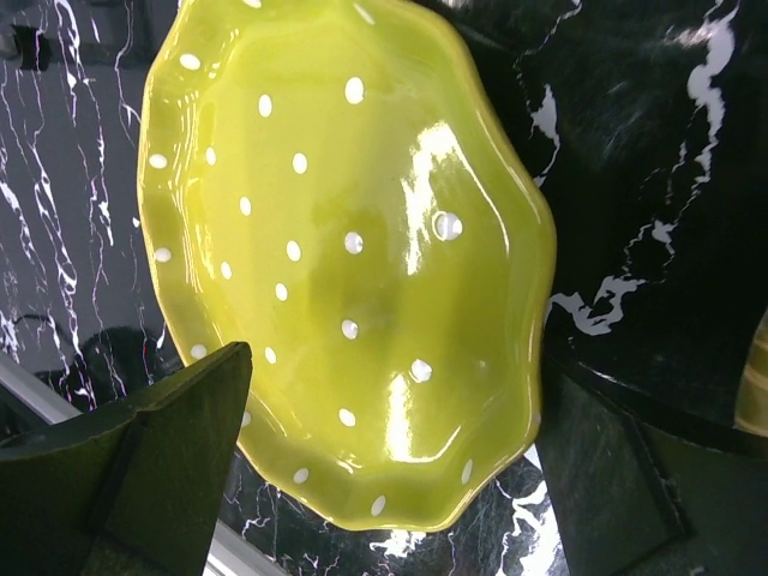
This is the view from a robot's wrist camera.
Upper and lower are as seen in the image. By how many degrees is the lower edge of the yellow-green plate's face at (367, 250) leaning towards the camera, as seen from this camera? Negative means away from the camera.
-14
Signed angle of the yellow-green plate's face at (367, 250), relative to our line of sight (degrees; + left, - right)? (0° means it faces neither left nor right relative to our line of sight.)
41
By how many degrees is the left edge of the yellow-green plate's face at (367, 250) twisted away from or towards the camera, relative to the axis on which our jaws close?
37 degrees away from the camera
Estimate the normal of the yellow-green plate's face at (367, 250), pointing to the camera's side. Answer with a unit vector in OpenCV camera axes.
x=-0.62, y=0.25, z=-0.75
